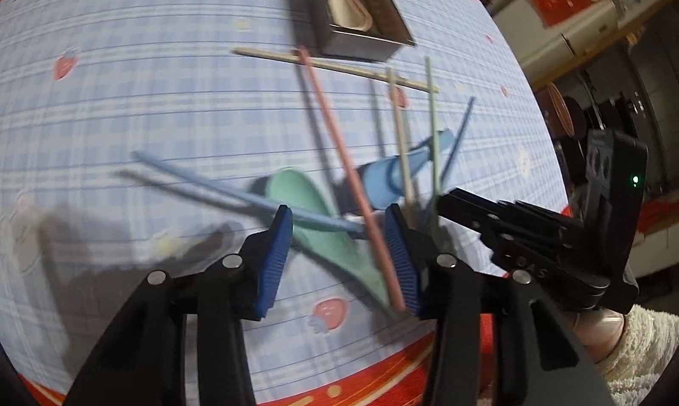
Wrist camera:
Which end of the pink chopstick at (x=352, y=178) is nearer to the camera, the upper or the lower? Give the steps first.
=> Ends: upper (x=300, y=46); lower (x=404, y=309)
Axis, lower to upper (right, down, forward): [-0.35, -0.93, 0.11]
Result: the lower end
